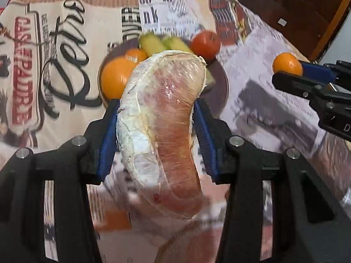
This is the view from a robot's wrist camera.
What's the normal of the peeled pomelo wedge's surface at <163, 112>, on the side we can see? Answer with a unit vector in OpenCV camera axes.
[0.41, -0.16, -0.90]
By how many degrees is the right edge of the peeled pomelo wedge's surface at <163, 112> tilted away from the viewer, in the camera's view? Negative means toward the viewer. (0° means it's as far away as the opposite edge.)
22
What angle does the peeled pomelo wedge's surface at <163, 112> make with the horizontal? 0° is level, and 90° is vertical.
20 degrees
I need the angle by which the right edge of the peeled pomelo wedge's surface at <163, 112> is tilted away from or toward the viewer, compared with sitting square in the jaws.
19 degrees away
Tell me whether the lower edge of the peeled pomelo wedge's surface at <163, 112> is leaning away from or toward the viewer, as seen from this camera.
toward
